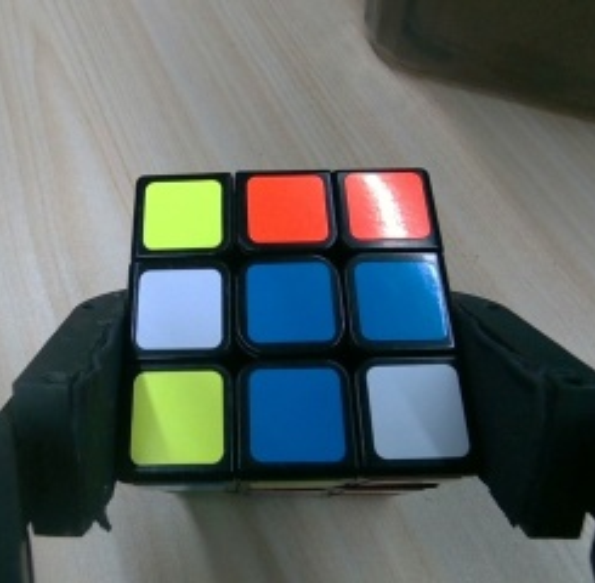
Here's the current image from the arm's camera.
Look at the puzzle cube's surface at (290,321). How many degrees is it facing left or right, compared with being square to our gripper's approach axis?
left by 4 deg
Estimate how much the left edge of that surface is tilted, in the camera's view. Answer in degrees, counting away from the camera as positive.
-3
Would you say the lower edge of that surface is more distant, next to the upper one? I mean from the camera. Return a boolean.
false
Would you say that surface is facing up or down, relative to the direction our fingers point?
up
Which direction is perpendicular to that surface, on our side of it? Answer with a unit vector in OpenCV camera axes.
[0.06, -0.37, -0.93]
